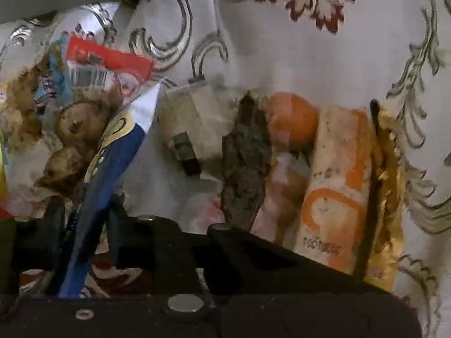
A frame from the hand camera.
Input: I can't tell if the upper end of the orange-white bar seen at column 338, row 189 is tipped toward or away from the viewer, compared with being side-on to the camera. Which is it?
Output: away
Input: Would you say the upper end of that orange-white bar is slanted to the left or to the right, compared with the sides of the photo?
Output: right
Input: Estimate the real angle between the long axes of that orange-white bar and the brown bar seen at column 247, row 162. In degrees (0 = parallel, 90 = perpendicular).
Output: 18°
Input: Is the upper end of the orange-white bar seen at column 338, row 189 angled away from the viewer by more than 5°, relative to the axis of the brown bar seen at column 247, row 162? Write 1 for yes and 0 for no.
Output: 1
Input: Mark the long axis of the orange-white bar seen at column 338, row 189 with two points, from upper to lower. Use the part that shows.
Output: column 347, row 106 and column 320, row 271
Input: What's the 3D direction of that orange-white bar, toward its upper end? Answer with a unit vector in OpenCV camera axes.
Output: x=0.30, y=-0.82, z=0.48
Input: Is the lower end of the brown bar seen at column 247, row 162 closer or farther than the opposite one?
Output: closer
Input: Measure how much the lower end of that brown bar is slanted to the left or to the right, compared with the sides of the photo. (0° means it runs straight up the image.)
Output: 5° left
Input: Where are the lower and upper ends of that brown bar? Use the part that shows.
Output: column 239, row 230 and column 250, row 93
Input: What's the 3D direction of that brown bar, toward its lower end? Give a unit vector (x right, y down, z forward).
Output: x=-0.10, y=0.95, z=-0.28
